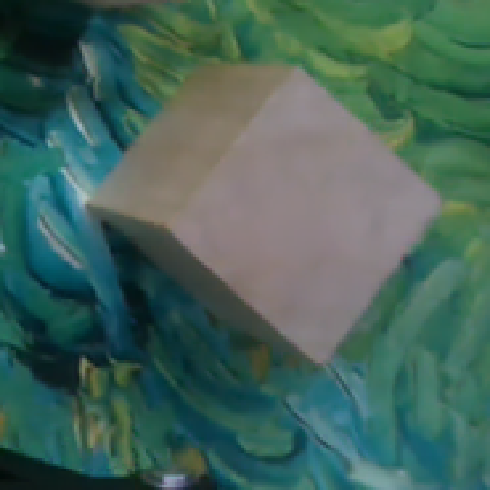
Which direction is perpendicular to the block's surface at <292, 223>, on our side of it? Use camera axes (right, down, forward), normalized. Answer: (0.45, 0.12, -0.88)
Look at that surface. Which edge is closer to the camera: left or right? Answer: the left edge
